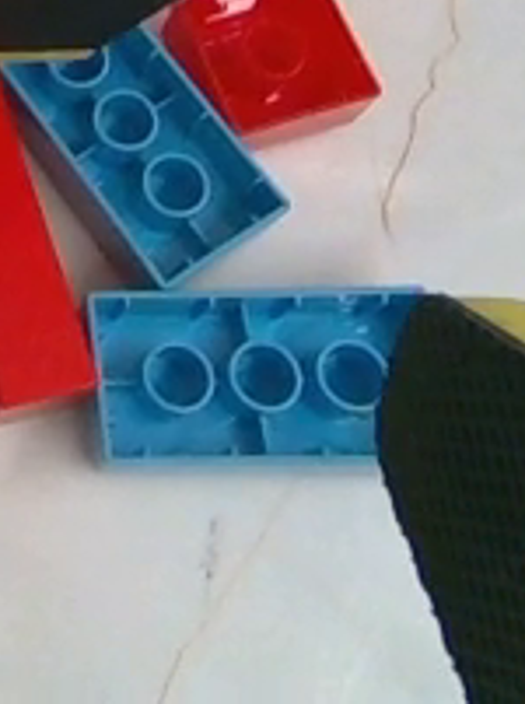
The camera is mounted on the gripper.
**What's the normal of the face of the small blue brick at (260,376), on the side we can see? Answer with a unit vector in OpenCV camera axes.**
x=0.20, y=-0.18, z=-0.96

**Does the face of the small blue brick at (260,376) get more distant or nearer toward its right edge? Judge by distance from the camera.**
More distant.

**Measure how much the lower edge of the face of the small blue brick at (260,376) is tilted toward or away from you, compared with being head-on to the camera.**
Toward me by 9°.

